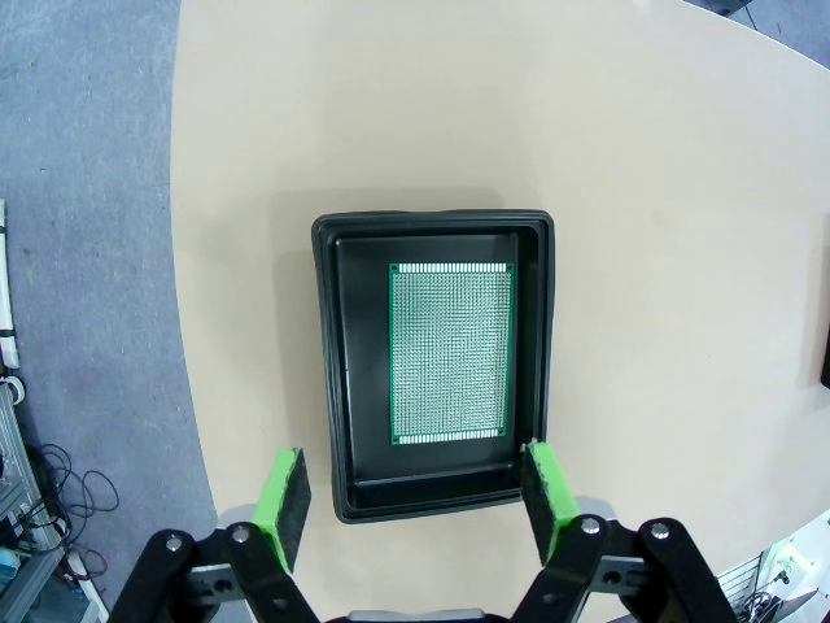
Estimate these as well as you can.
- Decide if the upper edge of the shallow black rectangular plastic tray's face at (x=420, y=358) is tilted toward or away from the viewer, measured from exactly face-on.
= Toward.
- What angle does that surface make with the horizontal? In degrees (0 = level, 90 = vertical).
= 1°.
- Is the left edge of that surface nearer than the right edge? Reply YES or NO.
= YES
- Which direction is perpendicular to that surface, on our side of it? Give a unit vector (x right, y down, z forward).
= [0.15, 0.19, -0.97]
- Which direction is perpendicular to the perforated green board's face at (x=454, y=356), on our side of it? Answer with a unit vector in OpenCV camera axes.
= [0.15, 0.19, -0.97]
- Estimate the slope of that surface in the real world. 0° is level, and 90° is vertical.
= 1°.
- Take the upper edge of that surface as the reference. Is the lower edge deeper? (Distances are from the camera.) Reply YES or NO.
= YES
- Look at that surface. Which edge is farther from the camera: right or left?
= Right.
